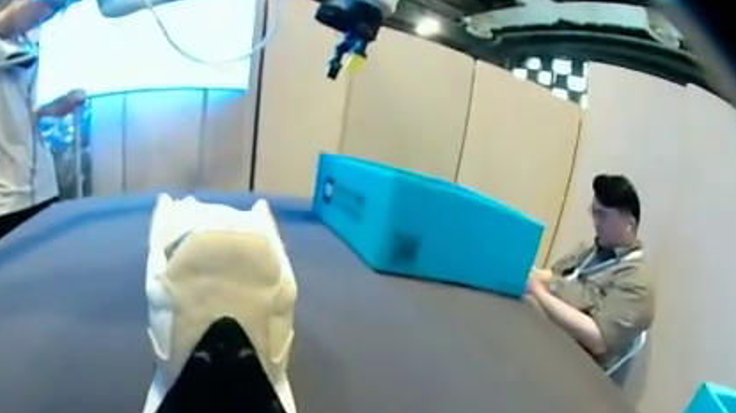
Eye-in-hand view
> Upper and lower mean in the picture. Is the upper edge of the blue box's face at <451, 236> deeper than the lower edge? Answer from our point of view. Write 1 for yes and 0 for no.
0
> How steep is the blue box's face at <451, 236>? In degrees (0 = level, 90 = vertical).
90 deg
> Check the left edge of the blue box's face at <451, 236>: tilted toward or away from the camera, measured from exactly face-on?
toward
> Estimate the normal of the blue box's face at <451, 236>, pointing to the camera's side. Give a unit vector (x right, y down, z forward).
(0.38, 0.21, -0.90)
